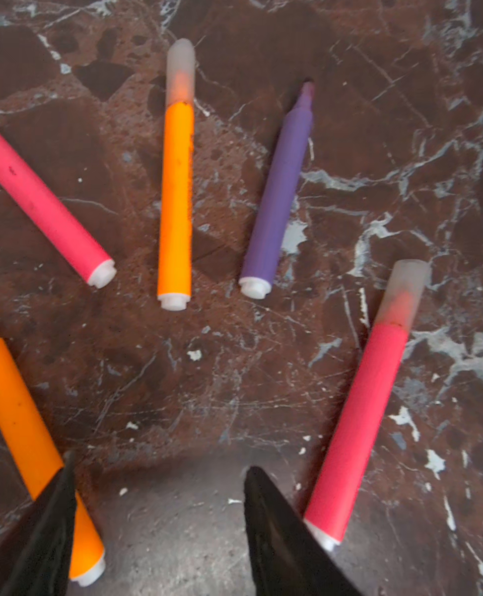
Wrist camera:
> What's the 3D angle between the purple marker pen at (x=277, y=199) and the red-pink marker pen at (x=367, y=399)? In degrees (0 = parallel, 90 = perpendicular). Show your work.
Ends: lower (x=252, y=298); upper (x=308, y=81)
Axis, upper to lower (right, down, forward): (-0.26, 0.92, -0.29)
Other ends: upper (x=416, y=259); lower (x=317, y=543)
Other axis, lower to upper: (0.41, -0.86, 0.31)
Result: 10°
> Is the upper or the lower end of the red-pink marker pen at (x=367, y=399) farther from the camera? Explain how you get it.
Ends: lower (x=317, y=543); upper (x=416, y=259)
Axis, upper to lower (right, down, forward): (-0.41, 0.86, -0.31)
Result: Upper
